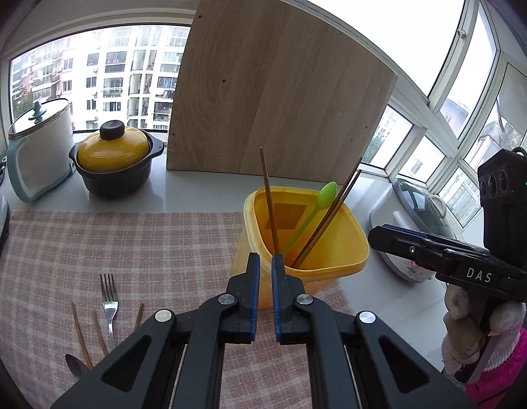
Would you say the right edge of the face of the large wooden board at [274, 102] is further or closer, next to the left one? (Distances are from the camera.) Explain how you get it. Normal (right, down, forward): (0.32, 0.63, -0.71)
Result: further
